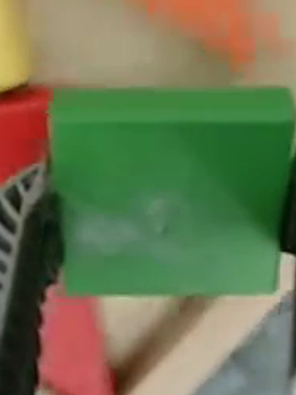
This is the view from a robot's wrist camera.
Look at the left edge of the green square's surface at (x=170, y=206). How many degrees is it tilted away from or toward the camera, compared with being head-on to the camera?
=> 0 degrees
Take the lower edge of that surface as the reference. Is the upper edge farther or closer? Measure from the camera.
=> closer
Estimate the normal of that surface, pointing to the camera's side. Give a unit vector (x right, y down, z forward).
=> [-0.03, 0.59, -0.81]
